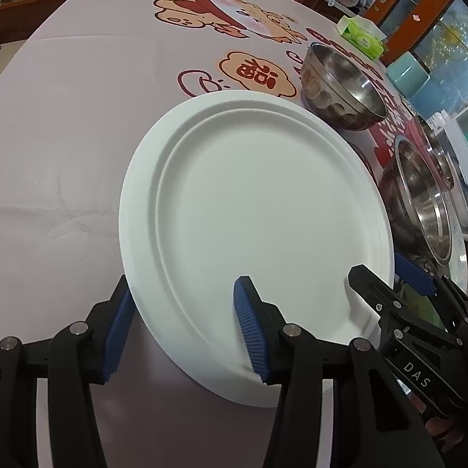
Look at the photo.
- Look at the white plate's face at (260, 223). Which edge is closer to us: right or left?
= left
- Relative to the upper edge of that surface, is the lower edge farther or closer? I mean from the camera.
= closer
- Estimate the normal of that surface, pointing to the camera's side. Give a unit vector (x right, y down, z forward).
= (0.40, -0.25, -0.88)
